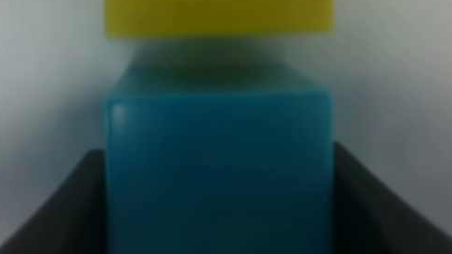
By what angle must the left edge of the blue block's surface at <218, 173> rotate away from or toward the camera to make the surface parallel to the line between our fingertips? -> 0 deg
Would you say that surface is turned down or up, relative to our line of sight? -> Down
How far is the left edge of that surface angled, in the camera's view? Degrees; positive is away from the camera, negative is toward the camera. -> -5
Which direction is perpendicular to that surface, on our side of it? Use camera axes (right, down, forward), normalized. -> x=0.10, y=0.25, z=-0.96
